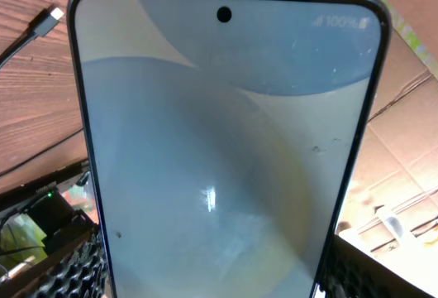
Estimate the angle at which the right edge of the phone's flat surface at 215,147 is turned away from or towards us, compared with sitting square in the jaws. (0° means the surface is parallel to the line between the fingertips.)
Towards us by 3°
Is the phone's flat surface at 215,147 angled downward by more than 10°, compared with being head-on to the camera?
Yes
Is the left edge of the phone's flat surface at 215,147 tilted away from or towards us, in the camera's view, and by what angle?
Away from us by 5°
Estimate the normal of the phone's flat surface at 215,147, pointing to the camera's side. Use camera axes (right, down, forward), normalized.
[-0.07, 0.38, -0.92]
